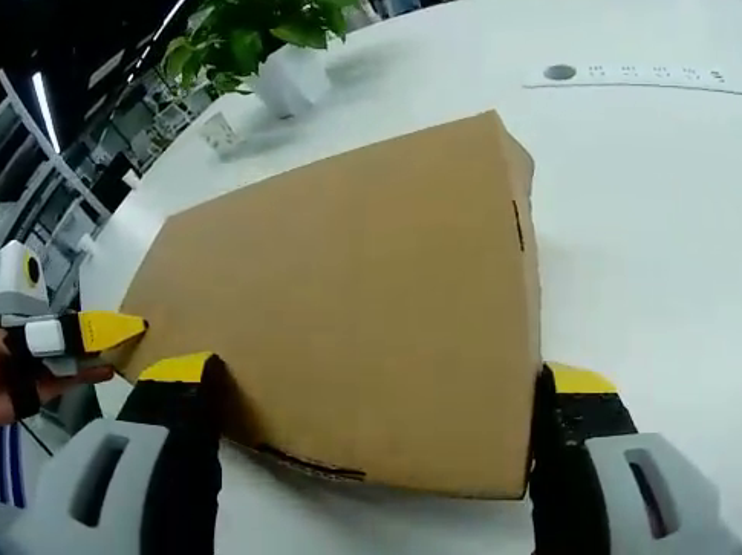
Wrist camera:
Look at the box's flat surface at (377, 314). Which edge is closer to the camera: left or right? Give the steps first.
Normal (right, down, forward): (-0.45, -0.49, -0.75)
Result: Right.

